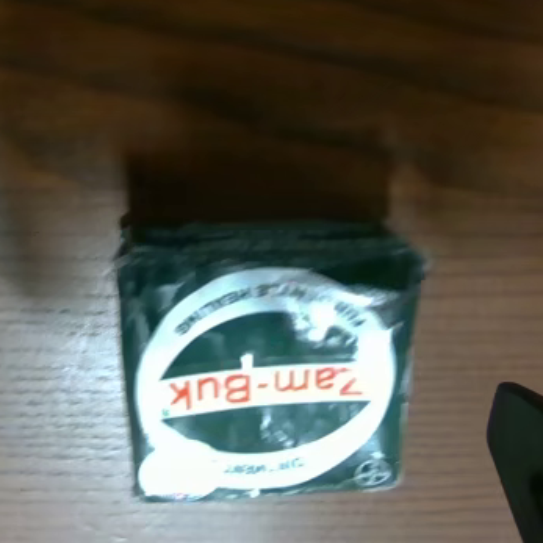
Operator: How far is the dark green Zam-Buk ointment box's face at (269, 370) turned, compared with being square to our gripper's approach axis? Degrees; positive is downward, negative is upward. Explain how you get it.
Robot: Normal (right, down, forward): (0.17, 0.31, -0.94)
Fingers: (-0.09, -0.44, 0.90)
Result: -8
